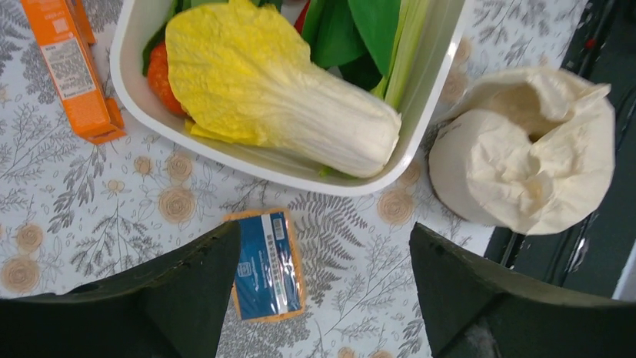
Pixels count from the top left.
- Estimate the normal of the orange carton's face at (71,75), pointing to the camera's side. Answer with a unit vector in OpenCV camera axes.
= x=0.06, y=-0.02, z=-1.00
